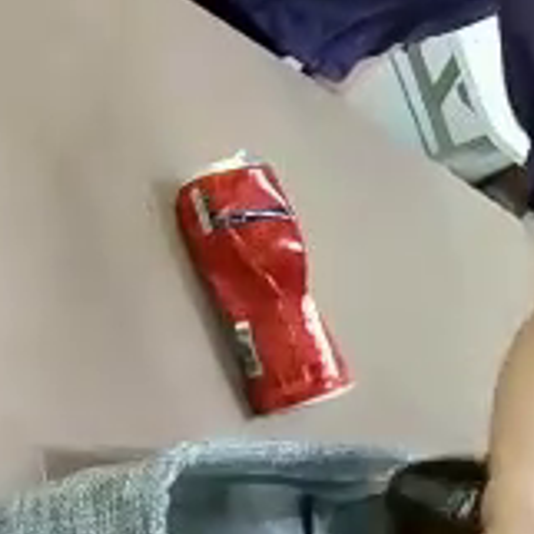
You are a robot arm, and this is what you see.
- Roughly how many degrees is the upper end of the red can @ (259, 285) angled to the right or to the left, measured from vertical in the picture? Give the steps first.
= Ends: upper (215, 165); lower (303, 405)
Result: left by 20 degrees
